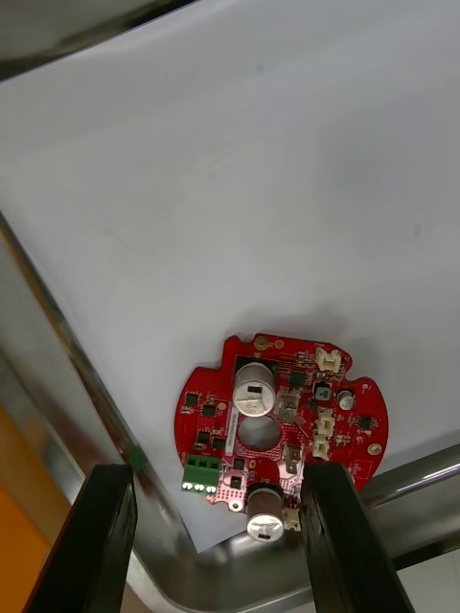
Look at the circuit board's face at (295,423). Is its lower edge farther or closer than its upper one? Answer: farther
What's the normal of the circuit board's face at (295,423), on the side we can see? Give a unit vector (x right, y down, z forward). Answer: (-0.06, 0.31, -0.95)
